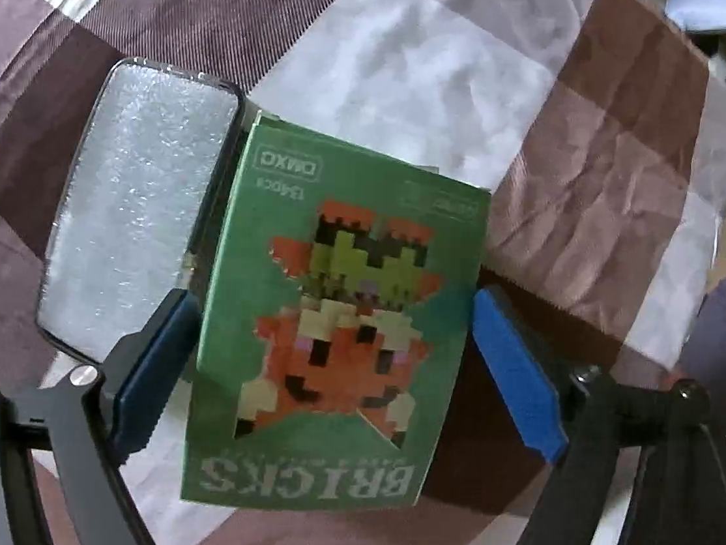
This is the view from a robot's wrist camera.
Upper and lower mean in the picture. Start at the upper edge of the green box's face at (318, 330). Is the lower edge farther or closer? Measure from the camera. farther
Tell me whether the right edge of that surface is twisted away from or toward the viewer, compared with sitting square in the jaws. away
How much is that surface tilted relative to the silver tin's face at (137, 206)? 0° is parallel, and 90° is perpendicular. 14 degrees
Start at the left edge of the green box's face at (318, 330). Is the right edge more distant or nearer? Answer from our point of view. more distant
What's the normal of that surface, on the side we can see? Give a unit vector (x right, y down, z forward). (0.32, 0.08, -0.95)
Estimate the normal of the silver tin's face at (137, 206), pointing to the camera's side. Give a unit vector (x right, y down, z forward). (0.08, 0.05, -0.99)
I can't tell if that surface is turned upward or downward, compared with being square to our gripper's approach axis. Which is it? up
